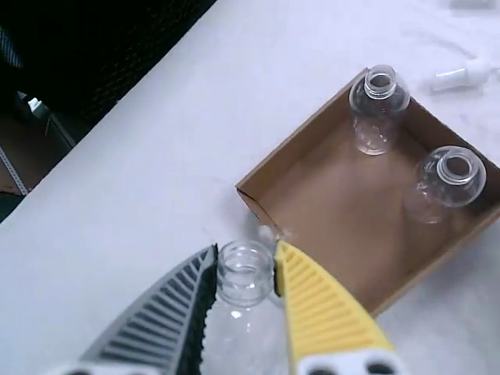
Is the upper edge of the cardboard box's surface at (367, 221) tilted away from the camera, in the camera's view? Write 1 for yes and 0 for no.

1

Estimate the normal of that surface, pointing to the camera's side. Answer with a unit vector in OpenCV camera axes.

[-0.25, -0.24, -0.94]

